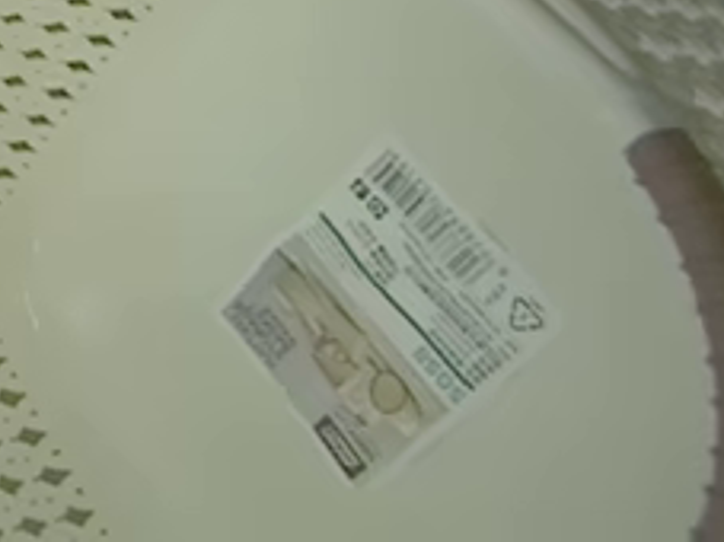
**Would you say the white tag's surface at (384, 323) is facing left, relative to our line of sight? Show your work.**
Normal (right, down, forward): (-0.55, 0.15, -0.82)
Result: Yes.

